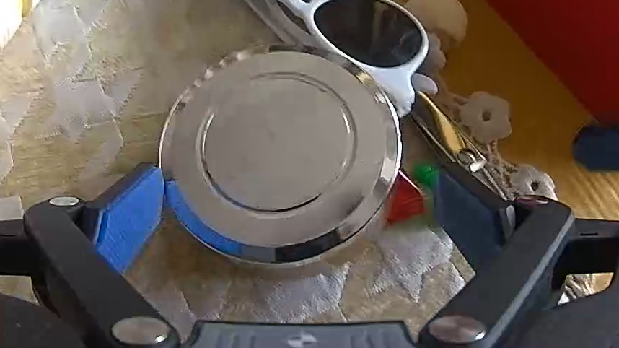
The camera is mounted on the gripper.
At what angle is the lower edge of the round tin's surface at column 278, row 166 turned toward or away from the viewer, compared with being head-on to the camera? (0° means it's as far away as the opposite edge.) toward by 18 deg
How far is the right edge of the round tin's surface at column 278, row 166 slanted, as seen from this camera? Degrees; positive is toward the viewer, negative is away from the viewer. 6
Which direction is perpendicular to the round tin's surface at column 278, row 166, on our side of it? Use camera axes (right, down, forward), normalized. x=-0.05, y=-0.30, z=-0.95
